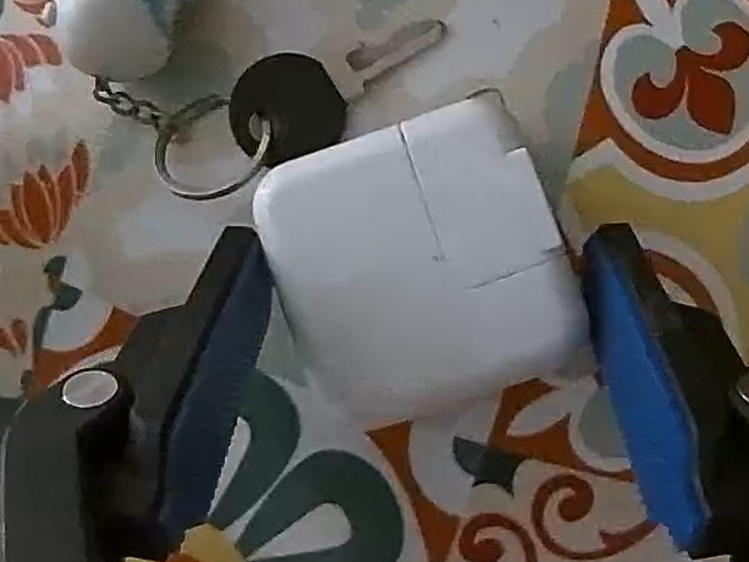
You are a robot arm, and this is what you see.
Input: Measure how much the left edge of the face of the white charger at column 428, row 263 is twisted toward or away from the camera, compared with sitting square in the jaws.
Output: Away by 5 degrees.
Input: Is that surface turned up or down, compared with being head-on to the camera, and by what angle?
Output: Down by 1 degree.
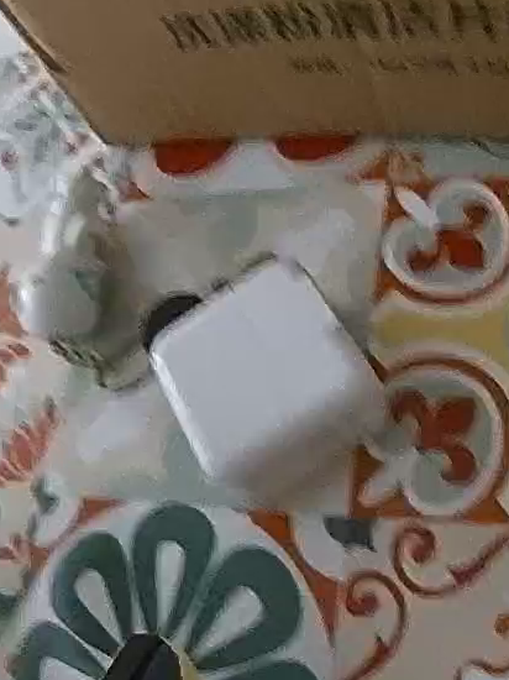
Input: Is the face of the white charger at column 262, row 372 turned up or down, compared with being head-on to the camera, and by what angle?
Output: Up by 23 degrees.
